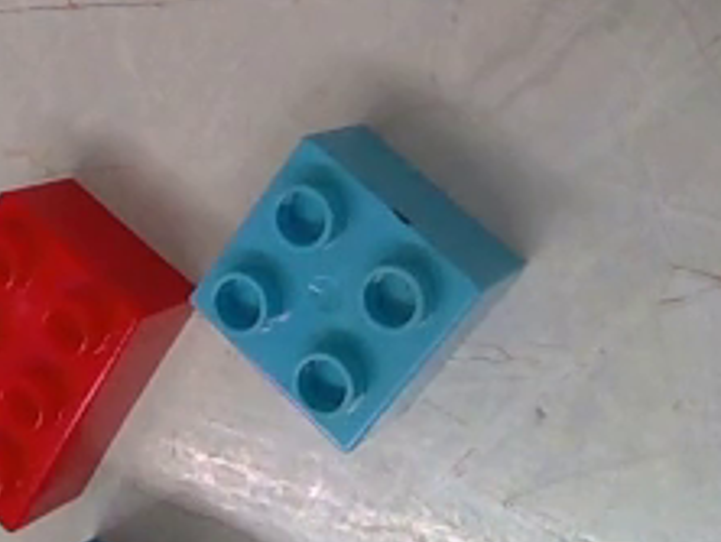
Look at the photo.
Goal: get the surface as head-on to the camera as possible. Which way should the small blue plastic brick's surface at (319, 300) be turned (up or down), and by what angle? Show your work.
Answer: Normal (right, down, forward): x=-0.41, y=0.16, z=-0.90
Result: turn it up by 12 degrees
